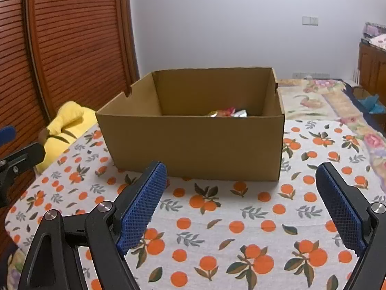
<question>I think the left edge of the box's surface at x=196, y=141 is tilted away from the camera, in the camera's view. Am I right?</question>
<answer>yes</answer>
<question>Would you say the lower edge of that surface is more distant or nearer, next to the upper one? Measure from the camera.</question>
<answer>more distant</answer>
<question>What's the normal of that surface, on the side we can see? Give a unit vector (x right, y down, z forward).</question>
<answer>x=-0.25, y=0.63, z=-0.74</answer>
